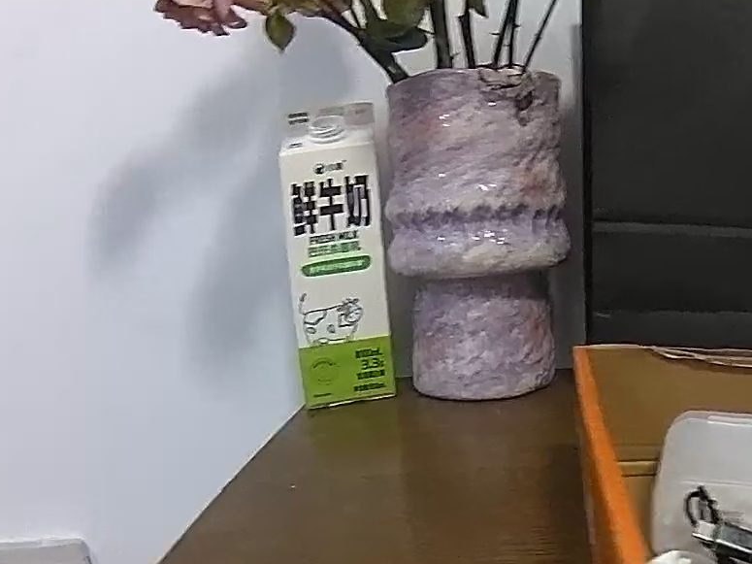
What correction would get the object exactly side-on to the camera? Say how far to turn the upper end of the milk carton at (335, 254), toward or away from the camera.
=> Turn it away from the camera by 2 deg
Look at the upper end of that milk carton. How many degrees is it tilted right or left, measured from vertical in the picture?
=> Left by 6 deg
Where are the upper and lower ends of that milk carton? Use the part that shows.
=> (323, 107) and (353, 401)
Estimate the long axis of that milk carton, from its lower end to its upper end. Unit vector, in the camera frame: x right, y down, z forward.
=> (-0.12, -0.99, -0.09)
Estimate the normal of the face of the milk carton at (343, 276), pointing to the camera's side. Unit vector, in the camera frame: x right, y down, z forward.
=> (0.01, 0.09, -1.00)
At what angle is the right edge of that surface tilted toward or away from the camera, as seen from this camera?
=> Toward by 2 deg
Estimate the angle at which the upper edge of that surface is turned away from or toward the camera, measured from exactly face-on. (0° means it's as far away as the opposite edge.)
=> Toward by 5 deg
